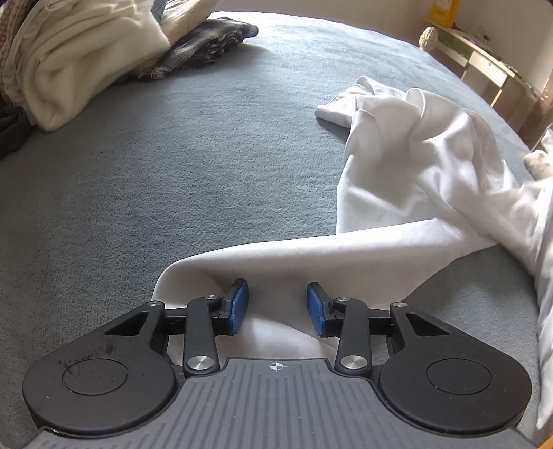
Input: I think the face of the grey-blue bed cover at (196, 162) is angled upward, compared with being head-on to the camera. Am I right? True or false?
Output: true
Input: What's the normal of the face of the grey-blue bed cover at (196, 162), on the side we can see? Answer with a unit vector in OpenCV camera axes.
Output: (0.14, -0.56, -0.82)
